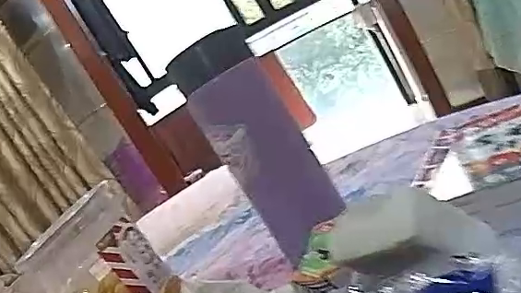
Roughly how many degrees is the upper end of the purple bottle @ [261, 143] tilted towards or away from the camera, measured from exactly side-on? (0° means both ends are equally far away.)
Towards the camera by 8 deg.
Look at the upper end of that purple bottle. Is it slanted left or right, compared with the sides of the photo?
Left.
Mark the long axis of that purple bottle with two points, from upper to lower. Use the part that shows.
[199, 40] and [323, 249]
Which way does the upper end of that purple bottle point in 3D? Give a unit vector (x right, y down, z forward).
x=-0.50, y=-0.85, z=-0.13
